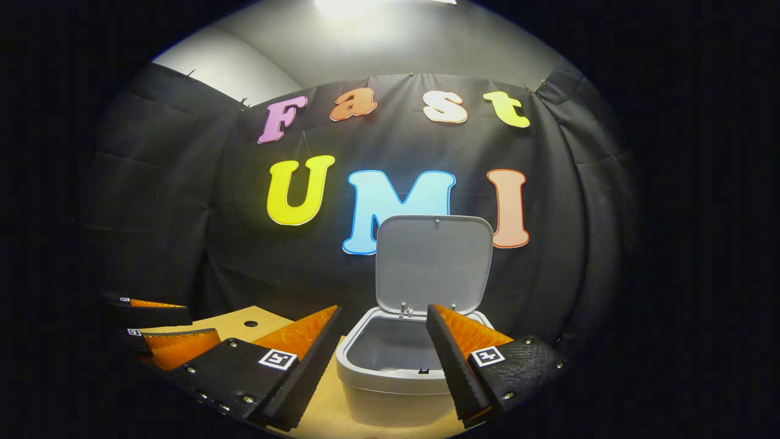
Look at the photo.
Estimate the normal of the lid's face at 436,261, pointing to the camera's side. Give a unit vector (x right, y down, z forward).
(-0.13, 0.02, -0.99)
